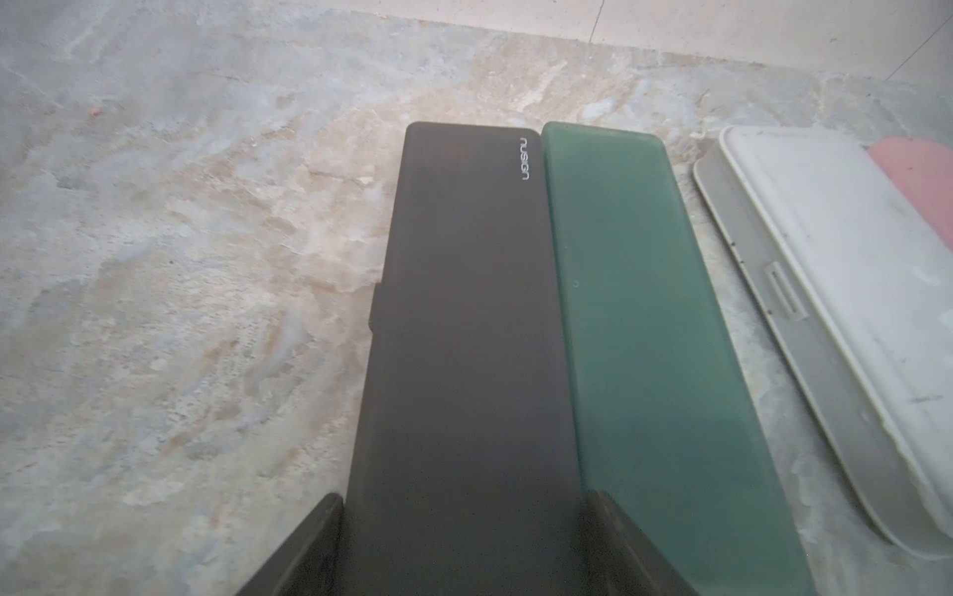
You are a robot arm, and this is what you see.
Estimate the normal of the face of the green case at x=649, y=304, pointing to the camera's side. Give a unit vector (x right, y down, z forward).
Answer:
(0.10, -0.51, -0.86)
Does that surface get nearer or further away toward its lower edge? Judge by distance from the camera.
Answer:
nearer
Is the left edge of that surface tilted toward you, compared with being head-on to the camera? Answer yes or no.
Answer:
yes
